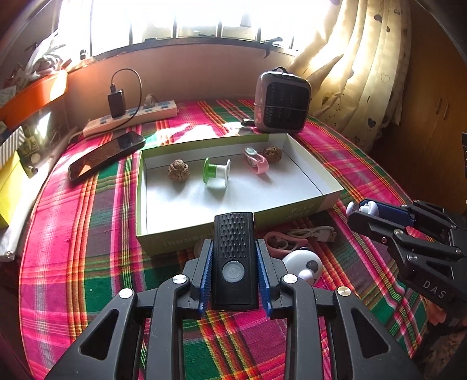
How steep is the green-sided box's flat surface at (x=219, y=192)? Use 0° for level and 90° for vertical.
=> 1 deg
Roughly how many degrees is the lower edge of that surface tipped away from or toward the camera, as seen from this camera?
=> toward the camera by 44 deg
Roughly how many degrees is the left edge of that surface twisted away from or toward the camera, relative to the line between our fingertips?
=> toward the camera by 5 deg
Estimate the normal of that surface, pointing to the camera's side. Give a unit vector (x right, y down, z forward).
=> [0.09, -0.71, -0.70]
